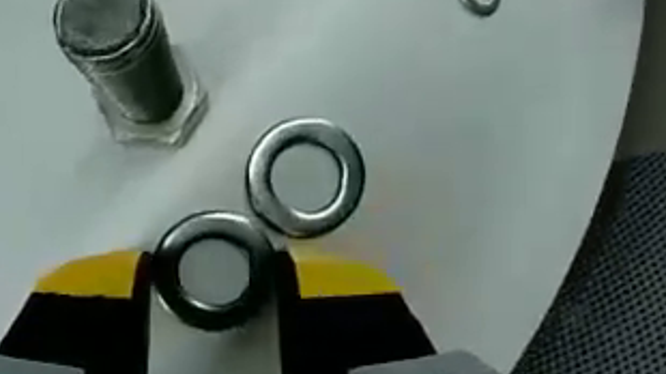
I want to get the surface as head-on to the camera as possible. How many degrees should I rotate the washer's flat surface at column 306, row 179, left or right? turn it left by 11°
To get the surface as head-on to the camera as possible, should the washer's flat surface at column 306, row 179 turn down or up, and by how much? turn it down by 3°
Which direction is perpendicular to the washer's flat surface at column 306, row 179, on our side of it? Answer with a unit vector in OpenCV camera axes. x=0.25, y=-0.04, z=-0.97
